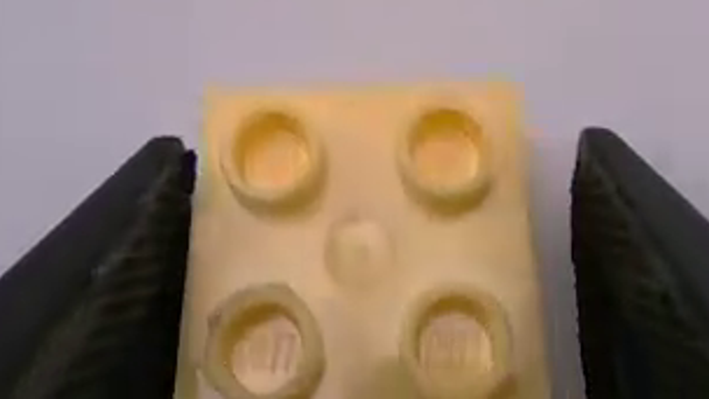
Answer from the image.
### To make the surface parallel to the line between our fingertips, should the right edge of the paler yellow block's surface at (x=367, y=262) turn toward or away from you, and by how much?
0°

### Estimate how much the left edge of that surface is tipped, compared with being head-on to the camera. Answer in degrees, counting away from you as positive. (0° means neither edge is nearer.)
2

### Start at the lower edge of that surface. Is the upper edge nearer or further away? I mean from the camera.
Further away

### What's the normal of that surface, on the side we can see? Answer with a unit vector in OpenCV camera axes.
[-0.05, -0.24, -0.97]

